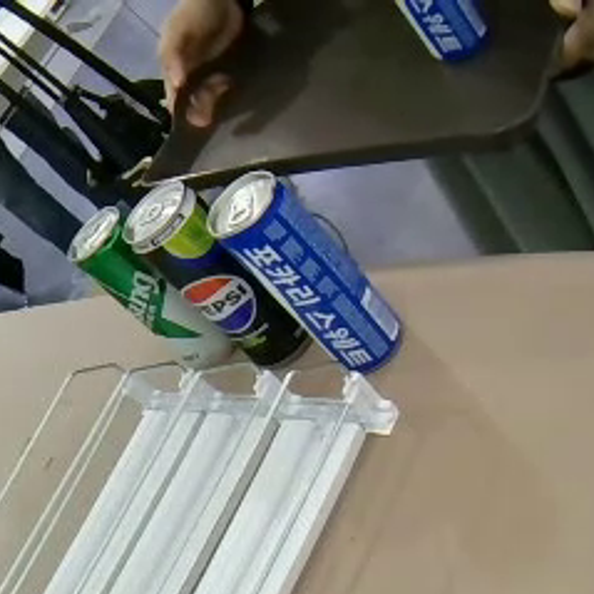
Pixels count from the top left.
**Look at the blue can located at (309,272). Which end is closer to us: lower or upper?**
The upper end.

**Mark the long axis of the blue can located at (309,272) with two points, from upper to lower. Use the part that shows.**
(227,187) and (387,361)

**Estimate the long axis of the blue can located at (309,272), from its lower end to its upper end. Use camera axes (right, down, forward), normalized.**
[-0.61, -0.64, -0.46]

